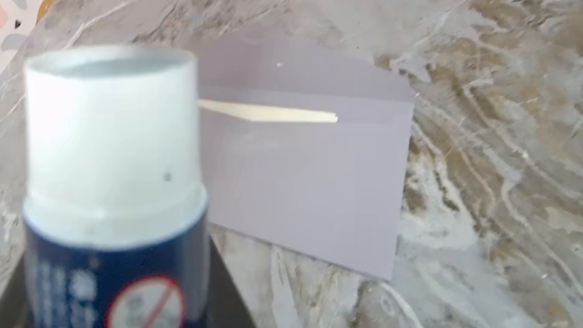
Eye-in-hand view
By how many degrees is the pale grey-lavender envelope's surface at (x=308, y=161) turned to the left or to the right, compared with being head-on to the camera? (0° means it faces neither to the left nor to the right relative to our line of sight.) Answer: to the left by 18 deg
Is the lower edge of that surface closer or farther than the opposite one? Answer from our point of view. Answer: closer
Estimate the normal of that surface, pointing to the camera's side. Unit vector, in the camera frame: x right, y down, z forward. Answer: [-0.30, -0.45, -0.84]
